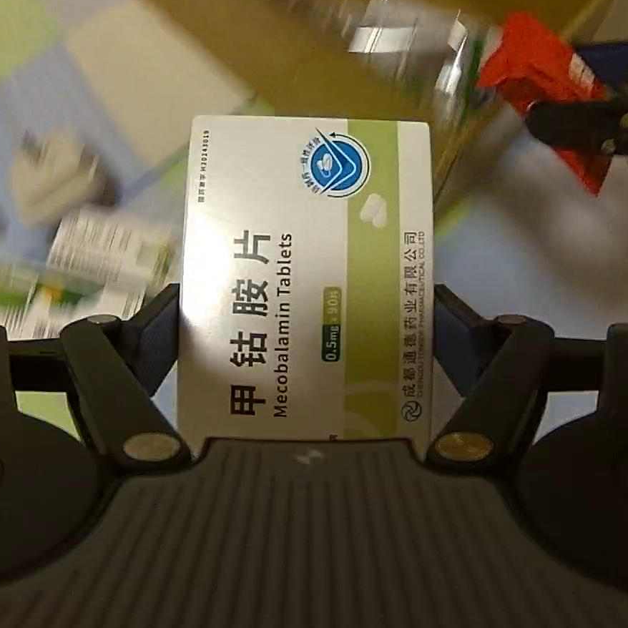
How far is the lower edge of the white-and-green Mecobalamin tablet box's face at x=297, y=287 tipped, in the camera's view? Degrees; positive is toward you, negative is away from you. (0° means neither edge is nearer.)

4

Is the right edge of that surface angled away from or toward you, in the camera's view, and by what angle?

1 degree away

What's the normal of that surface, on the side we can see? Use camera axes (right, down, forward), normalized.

[0.05, -0.03, -1.00]

